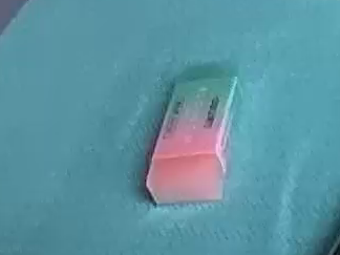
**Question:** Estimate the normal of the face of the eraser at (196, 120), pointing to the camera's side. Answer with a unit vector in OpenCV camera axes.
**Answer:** (-0.33, -0.69, -0.64)

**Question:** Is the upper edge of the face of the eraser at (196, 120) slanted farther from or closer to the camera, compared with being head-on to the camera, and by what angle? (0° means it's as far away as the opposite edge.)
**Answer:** farther from the camera by 47°

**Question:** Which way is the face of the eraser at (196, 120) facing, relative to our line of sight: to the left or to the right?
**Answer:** to the left

